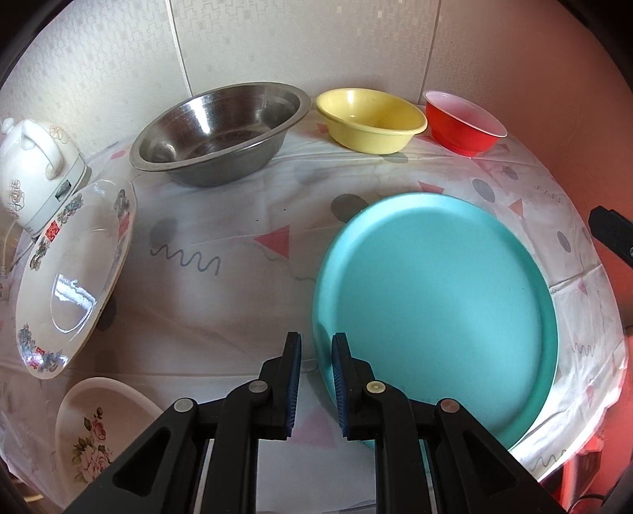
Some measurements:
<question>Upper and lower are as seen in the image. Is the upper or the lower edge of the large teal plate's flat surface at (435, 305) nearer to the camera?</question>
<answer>lower</answer>
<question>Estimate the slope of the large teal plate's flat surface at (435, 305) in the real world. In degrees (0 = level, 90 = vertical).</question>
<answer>1°</answer>
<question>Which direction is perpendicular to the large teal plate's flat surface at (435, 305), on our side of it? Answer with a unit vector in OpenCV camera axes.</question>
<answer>[0.02, -0.50, -0.86]</answer>
